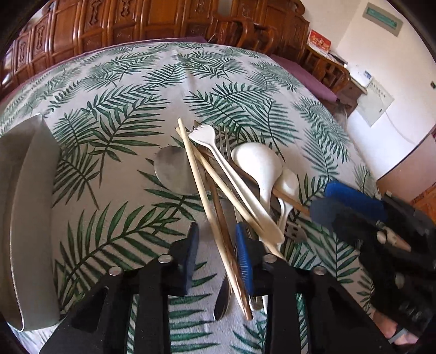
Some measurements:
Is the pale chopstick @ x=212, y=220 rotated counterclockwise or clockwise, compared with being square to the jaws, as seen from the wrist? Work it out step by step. Ends: upper x=178, y=118; lower x=250, y=320
Axis, lower to upper (right, down, forward): [-0.34, -0.87, 0.36]
Fingers: [-0.01, -0.22, 0.98]
Result: CCW
